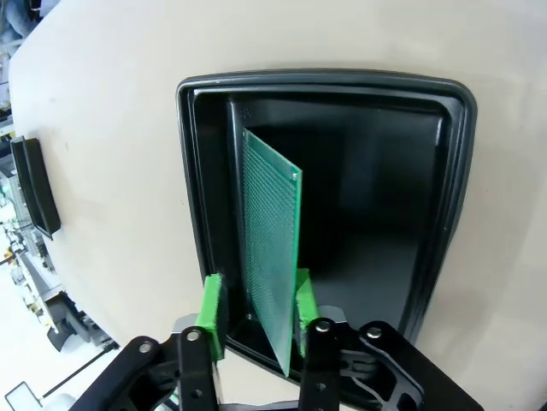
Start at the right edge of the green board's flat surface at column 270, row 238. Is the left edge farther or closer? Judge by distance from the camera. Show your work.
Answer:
Normal (right, down, forward): x=-0.93, y=0.14, z=-0.34
Result: Farther.
